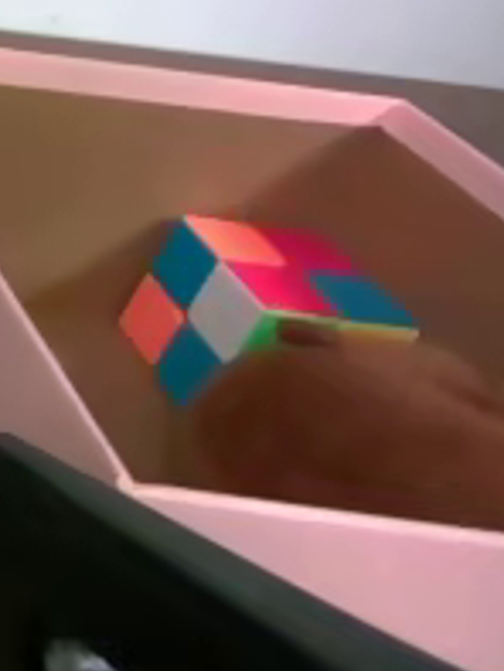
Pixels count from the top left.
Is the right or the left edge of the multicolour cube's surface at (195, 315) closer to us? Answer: Right.
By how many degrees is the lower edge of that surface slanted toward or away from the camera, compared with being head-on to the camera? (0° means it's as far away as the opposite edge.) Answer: Toward by 7 degrees.
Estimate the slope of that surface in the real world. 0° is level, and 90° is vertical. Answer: 89 degrees.
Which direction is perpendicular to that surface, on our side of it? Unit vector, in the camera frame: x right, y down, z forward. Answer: x=-0.77, y=-0.07, z=-0.64
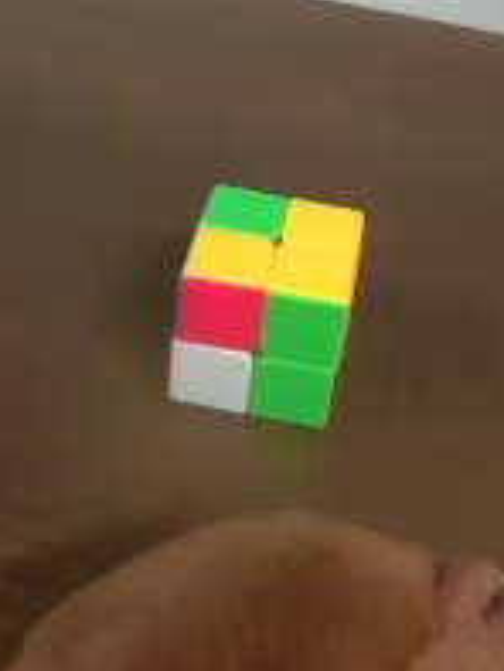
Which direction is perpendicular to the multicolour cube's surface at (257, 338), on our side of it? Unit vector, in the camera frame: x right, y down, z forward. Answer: x=-0.19, y=0.64, z=-0.75
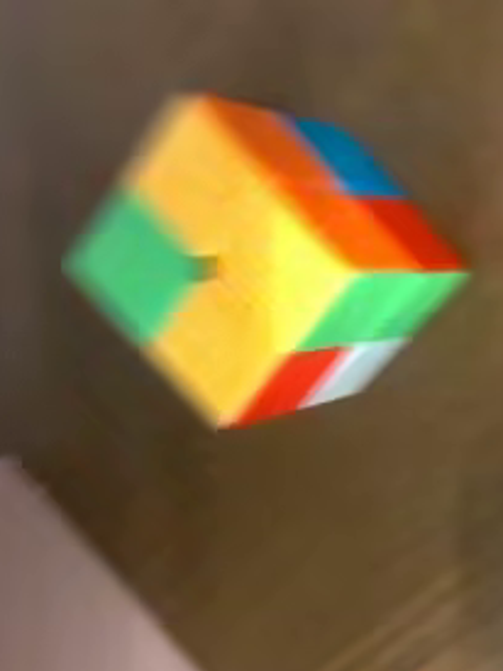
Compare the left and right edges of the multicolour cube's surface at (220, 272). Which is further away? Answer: Left.
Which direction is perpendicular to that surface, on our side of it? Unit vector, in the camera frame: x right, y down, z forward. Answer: x=-0.64, y=0.12, z=-0.76
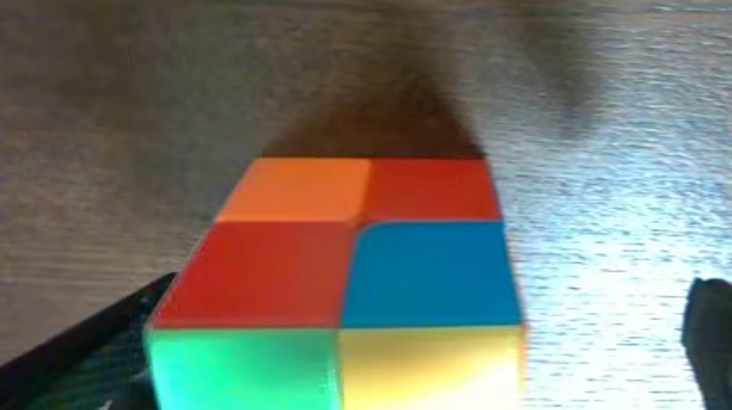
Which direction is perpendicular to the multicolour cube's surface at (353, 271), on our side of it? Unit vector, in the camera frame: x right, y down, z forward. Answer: x=-0.04, y=-0.87, z=-0.49
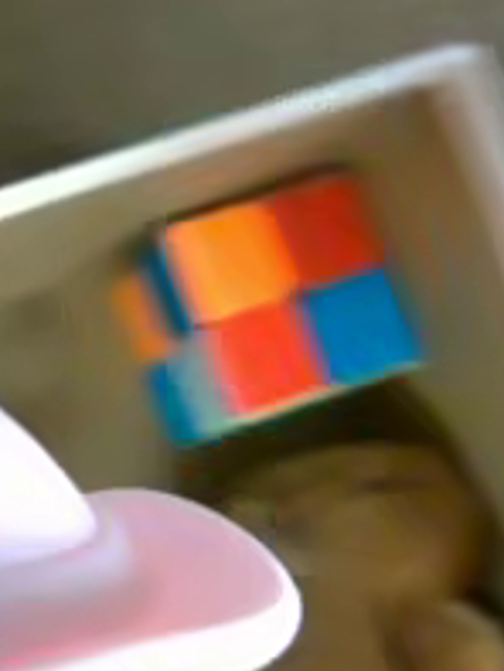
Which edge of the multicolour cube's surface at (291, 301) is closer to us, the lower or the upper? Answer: Lower.
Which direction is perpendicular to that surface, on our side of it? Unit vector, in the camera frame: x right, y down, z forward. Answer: x=0.32, y=-0.21, z=-0.92
